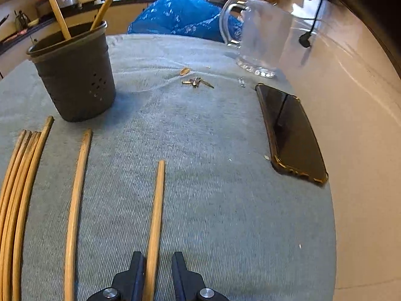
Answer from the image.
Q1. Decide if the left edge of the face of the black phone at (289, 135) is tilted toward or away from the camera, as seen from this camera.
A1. Toward.

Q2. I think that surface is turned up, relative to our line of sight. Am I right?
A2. Yes.

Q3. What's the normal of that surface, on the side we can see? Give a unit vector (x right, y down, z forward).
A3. [0.13, -0.62, -0.77]

